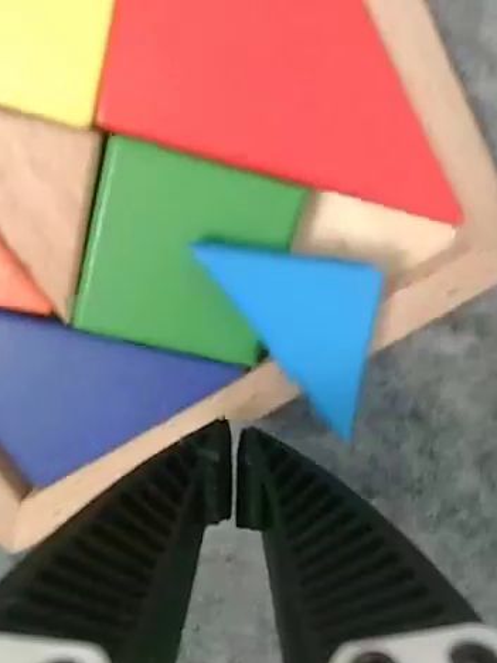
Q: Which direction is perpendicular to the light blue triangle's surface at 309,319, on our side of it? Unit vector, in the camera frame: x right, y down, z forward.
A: x=0.07, y=0.26, z=-0.96
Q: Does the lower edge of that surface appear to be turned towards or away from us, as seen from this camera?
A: away
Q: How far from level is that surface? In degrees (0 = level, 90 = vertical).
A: 1°
